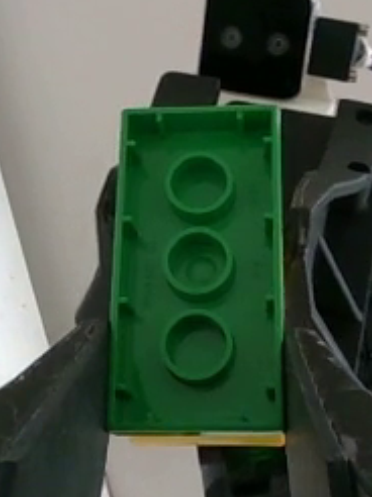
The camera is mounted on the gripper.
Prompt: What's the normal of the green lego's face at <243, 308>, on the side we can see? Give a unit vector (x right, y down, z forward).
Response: (-0.12, -0.47, -0.87)

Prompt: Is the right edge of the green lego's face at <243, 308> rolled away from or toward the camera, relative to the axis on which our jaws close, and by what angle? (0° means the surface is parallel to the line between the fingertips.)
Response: 3° toward

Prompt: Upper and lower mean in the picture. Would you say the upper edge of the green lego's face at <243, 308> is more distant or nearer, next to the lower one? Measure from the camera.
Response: more distant

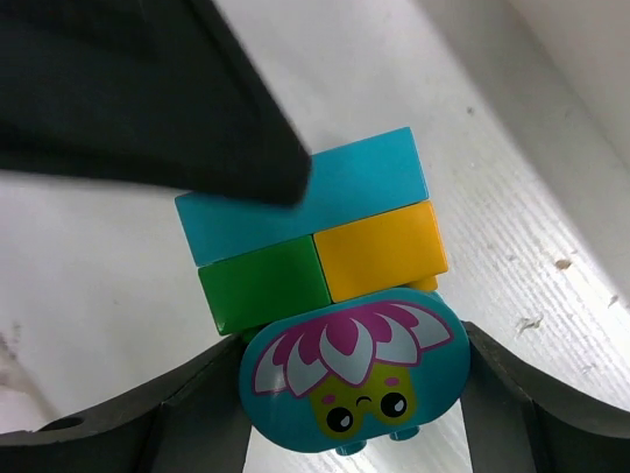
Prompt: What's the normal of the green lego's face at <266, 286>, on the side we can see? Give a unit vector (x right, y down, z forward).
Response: (-0.13, 0.01, -0.99)

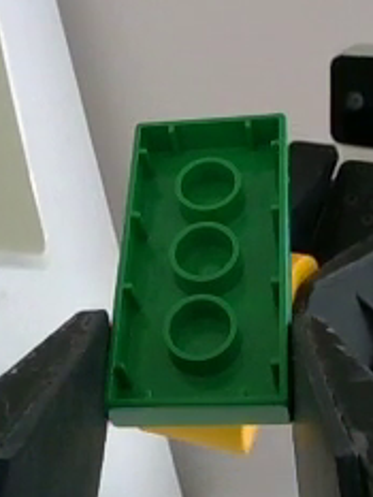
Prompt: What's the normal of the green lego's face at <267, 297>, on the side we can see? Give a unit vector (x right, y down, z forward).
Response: (-0.14, -0.58, -0.80)

